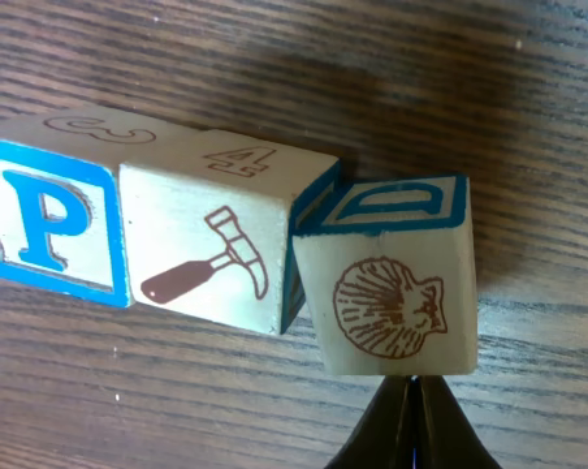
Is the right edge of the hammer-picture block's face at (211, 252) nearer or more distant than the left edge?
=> nearer
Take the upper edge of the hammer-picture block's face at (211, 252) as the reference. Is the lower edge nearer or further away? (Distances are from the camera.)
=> further away
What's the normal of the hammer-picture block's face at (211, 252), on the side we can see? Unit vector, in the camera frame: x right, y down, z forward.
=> x=-0.37, y=0.39, z=-0.84
